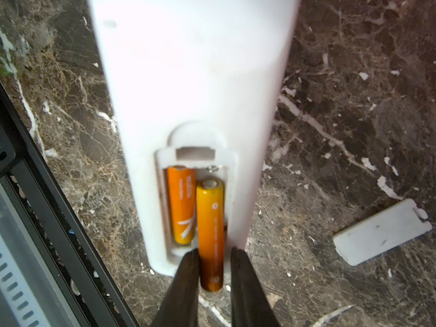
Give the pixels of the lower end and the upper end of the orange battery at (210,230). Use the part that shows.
(212,291) and (209,178)
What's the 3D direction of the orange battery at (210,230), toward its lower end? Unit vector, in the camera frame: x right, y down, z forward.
[0.01, 0.91, 0.41]
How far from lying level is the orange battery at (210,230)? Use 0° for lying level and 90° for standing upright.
14 degrees
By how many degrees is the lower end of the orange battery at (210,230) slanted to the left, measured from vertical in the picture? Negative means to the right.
-1
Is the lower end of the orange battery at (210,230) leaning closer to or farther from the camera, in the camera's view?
Farther from the camera
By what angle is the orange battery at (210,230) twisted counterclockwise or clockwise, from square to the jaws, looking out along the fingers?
Counterclockwise by 1 degree
